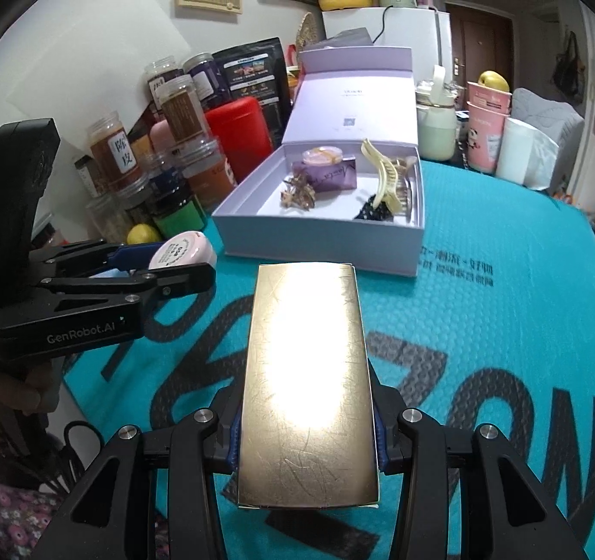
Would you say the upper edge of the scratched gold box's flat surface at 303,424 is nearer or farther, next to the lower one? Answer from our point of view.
farther
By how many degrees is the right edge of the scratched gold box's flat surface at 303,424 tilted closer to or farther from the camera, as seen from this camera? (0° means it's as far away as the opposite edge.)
2° closer
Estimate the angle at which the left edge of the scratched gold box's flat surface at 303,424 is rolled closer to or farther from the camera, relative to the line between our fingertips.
1° farther
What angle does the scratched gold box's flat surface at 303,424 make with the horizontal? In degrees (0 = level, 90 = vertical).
8°
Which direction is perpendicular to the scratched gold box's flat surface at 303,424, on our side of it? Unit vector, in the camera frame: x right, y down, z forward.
[-0.05, -0.64, -0.77]
